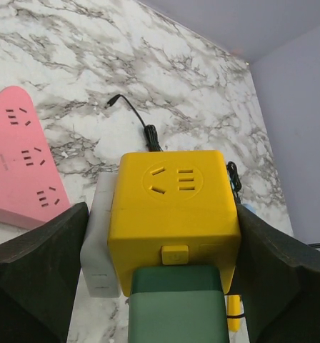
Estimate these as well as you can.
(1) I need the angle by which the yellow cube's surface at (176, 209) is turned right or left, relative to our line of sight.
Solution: 1° left
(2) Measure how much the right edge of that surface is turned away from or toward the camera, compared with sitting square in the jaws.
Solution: 1° toward
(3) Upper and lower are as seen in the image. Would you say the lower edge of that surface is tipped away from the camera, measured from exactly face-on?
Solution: no
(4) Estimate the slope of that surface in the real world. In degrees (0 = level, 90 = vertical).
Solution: 53°
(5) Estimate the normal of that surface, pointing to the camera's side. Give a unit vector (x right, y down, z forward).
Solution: (-0.05, -0.74, -0.67)
